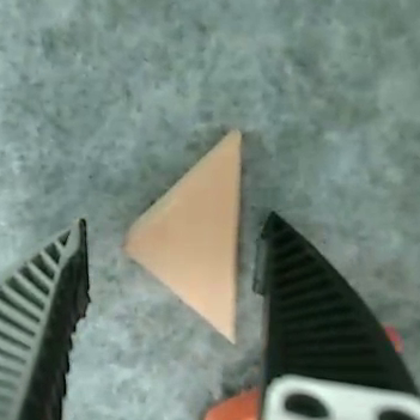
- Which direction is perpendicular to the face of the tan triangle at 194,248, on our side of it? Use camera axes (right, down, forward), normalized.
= [0.15, 0.39, -0.91]
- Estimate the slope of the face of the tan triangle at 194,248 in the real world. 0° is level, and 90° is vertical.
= 3 deg
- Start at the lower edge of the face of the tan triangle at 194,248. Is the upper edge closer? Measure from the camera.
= yes
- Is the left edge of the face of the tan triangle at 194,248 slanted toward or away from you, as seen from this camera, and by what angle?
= 8 deg toward me
